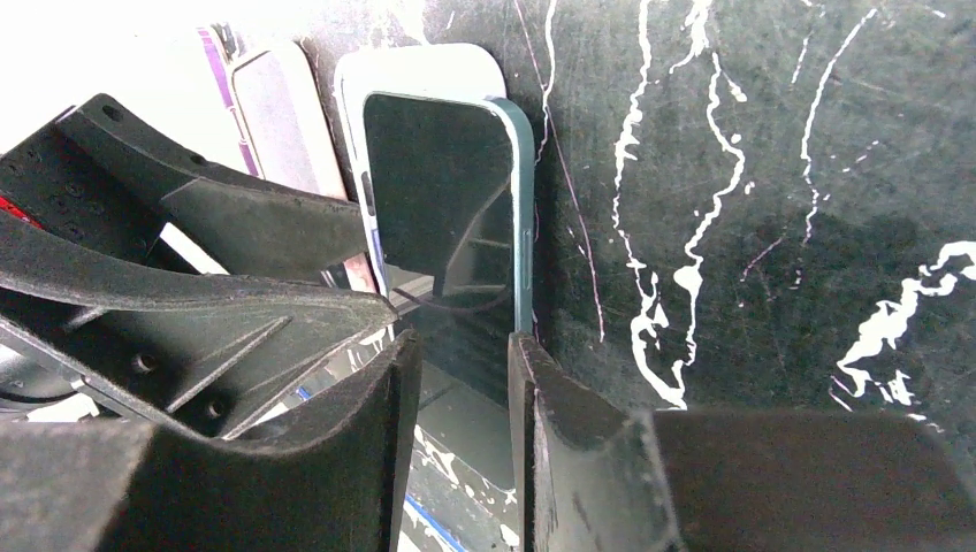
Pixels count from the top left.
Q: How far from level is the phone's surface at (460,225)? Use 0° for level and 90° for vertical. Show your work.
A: Normal (right, down, forward): [-0.73, 0.39, -0.56]
Up: [-0.71, 0.38, -0.60]
Result: 2 degrees
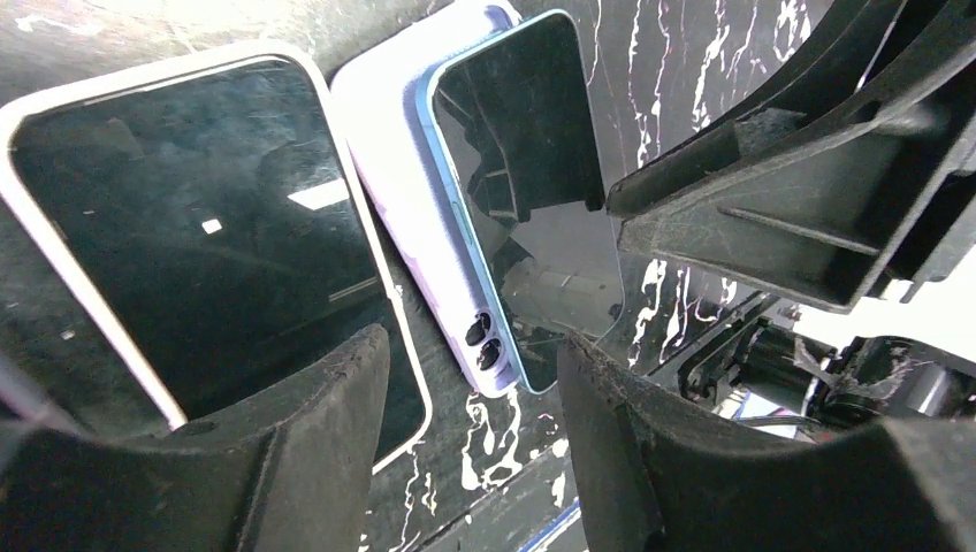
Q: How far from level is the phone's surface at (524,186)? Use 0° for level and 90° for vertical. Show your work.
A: Normal (right, down, forward): [0.64, 0.30, -0.71]
Up: [0.67, 0.31, -0.67]
Result: 3 degrees
